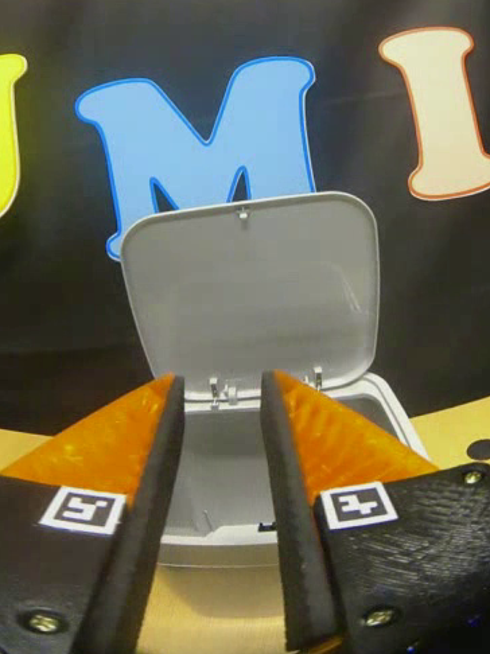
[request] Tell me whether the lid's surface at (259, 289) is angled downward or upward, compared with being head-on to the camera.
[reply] down
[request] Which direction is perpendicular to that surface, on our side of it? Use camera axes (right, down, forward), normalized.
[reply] x=0.00, y=0.56, z=-0.83
